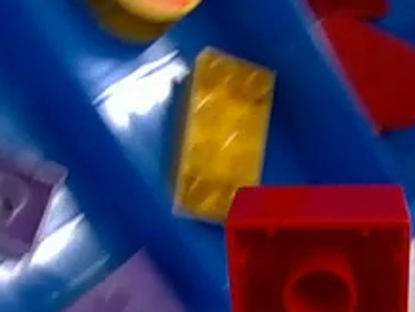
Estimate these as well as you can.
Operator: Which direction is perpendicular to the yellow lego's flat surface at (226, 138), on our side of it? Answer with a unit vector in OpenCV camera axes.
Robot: (0.32, -0.17, -0.93)
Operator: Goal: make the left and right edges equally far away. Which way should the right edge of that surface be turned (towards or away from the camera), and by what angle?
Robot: Turn it 21 deg towards the camera.
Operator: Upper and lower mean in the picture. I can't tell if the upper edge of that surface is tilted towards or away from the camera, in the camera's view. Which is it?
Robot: Away.
